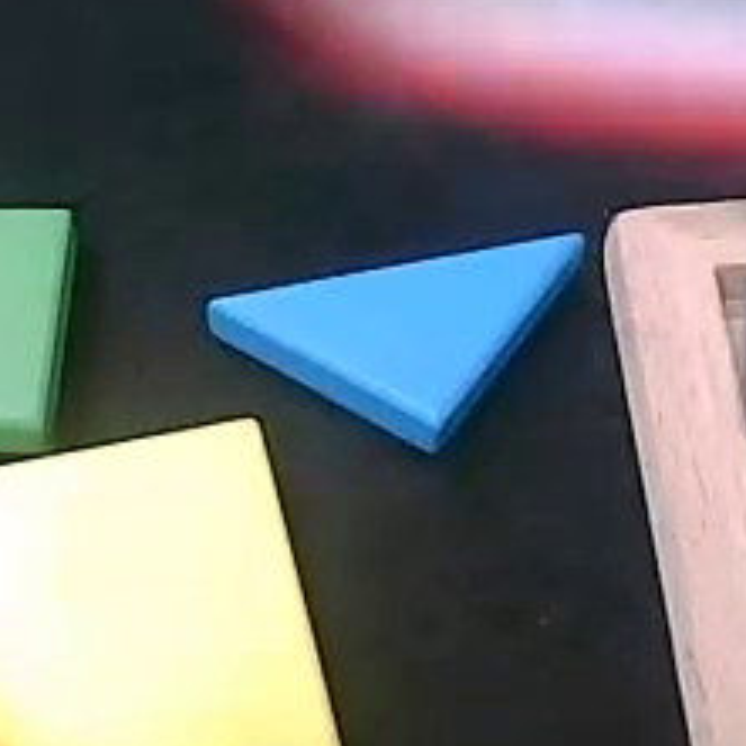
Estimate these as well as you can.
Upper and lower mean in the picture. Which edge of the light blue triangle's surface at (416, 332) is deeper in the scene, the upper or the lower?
the upper edge

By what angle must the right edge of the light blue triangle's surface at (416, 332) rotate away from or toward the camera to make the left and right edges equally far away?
turn it 4 degrees toward the camera

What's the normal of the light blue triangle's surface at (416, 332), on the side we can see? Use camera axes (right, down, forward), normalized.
x=0.03, y=-0.58, z=-0.81

